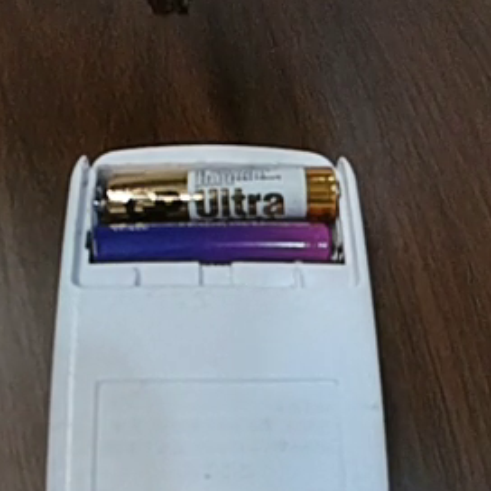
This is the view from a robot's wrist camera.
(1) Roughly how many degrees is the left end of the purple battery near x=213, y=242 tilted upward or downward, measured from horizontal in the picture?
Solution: 1 deg down.
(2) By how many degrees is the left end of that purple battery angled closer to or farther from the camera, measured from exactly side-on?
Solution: 2 deg closer.
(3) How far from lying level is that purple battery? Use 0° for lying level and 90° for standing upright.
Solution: 1 deg.
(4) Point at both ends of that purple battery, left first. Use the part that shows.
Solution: x=92, y=246 and x=334, y=243
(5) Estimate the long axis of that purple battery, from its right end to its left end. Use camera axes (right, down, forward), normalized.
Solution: [-1.00, 0.01, -0.09]
